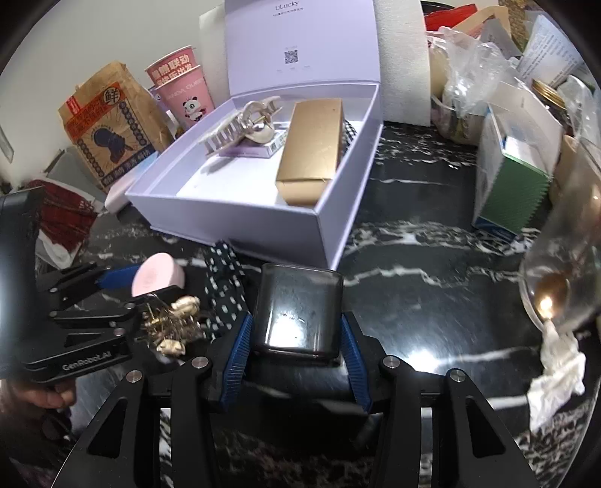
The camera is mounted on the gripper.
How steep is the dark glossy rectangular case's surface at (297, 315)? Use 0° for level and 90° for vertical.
6 degrees.
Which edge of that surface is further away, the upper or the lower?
Upper.
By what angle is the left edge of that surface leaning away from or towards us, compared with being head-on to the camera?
8 degrees away.
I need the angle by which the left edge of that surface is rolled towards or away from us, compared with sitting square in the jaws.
8 degrees away.
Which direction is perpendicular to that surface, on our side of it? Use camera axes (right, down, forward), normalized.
x=-0.12, y=-0.62, z=-0.78
